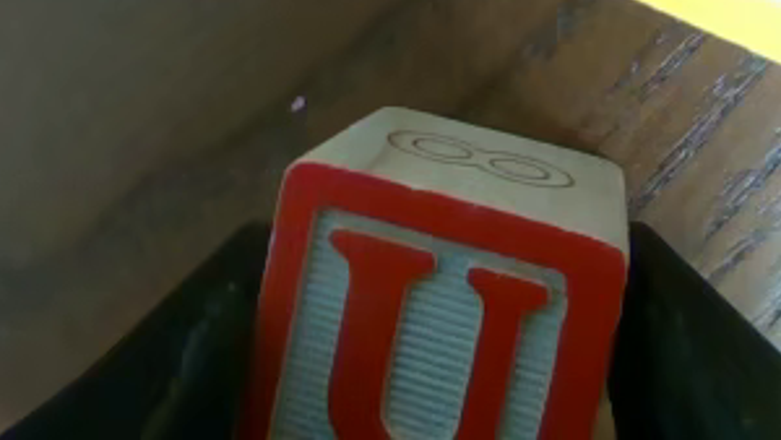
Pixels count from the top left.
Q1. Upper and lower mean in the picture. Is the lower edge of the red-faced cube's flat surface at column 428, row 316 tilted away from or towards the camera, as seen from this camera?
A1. away from the camera

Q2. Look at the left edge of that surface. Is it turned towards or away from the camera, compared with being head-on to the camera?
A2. away from the camera

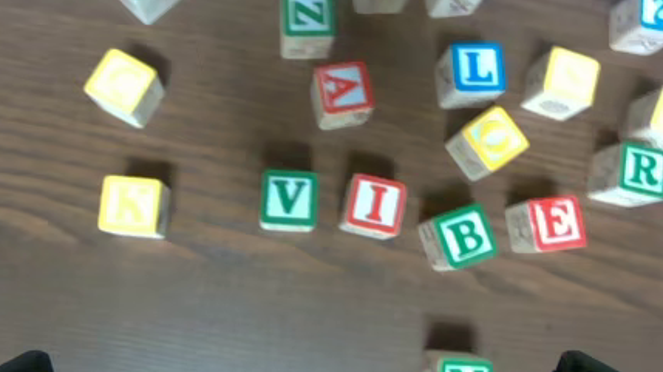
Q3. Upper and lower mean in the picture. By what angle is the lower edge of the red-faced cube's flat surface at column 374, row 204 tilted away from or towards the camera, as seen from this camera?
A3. towards the camera by 9 degrees

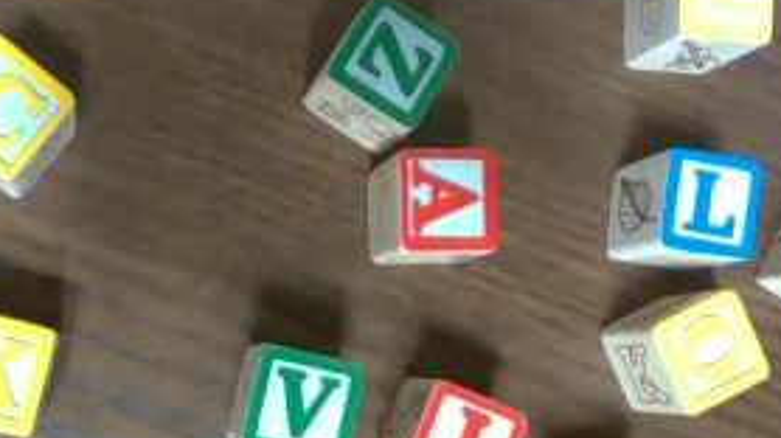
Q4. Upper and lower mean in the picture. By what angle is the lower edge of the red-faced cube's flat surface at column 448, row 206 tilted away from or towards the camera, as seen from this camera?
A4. towards the camera by 9 degrees

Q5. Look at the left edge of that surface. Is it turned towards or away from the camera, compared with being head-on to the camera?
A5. towards the camera

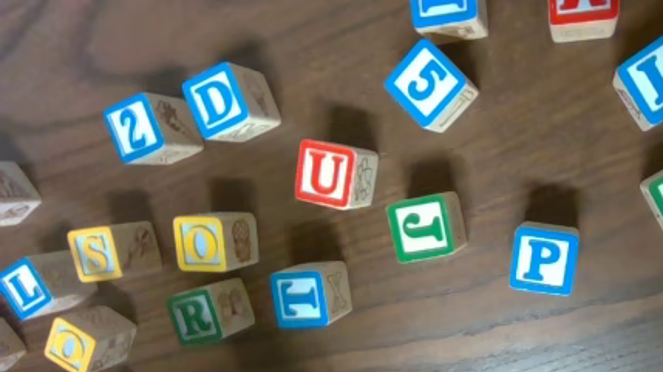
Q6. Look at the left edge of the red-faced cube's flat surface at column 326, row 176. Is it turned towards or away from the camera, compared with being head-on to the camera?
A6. away from the camera

